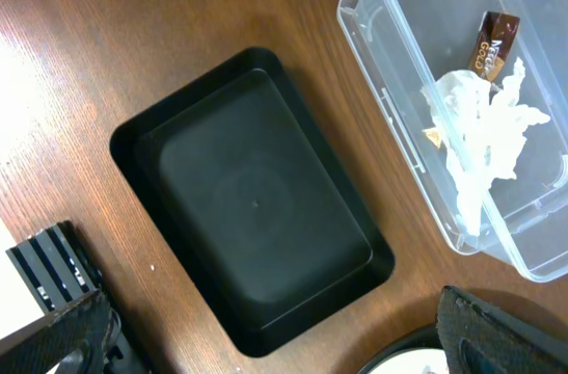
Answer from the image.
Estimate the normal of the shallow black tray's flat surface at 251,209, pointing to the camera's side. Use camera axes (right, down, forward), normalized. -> x=0.08, y=0.06, z=-0.99
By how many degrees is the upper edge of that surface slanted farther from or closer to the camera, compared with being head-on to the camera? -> 7 degrees closer to the camera.
